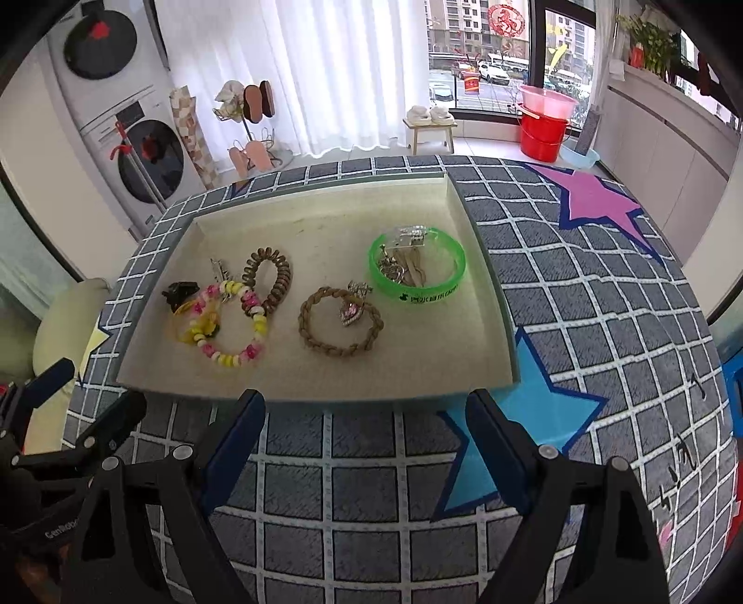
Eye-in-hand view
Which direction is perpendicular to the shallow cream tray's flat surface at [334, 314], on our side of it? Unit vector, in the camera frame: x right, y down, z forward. [-0.10, -0.59, -0.80]
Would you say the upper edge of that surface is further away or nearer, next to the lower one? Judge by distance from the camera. further away
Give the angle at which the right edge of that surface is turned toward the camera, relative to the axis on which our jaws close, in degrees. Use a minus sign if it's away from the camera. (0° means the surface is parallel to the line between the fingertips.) 7
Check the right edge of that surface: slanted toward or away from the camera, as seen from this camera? toward
